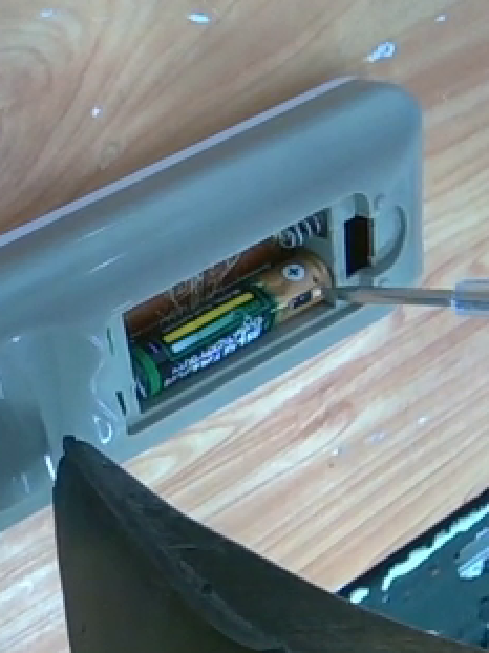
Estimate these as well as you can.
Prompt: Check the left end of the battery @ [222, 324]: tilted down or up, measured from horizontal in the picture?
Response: Down.

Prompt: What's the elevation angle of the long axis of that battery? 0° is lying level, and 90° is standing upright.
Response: 0 degrees.

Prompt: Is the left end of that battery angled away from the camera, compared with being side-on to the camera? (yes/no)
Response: No.

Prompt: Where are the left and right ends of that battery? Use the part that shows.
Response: [126, 379] and [324, 265]

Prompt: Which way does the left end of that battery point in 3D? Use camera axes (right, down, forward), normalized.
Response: (-0.74, 0.45, -0.50)

